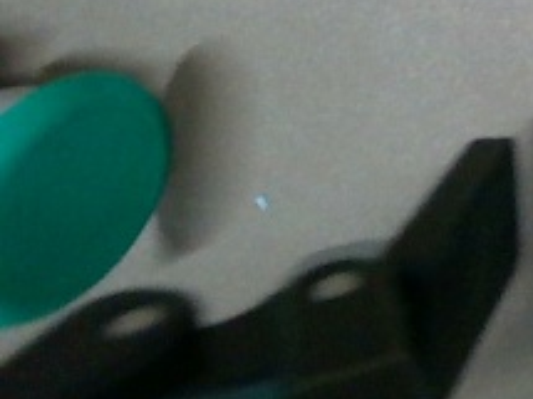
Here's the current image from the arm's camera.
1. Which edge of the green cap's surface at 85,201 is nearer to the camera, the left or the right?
The left edge.
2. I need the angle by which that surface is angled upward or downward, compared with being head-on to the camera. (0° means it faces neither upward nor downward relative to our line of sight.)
Upward by 1°.
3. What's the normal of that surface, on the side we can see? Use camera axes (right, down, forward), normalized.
x=0.74, y=-0.02, z=-0.68
